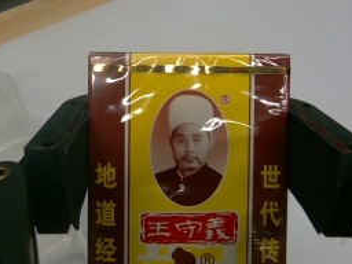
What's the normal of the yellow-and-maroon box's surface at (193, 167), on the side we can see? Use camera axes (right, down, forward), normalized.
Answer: [0.05, 0.09, -0.99]
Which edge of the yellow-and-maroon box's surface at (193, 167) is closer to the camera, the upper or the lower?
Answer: upper
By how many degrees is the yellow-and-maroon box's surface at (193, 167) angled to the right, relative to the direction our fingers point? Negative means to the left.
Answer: -1
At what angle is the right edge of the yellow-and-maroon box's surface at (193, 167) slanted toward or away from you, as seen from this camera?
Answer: 6 degrees away
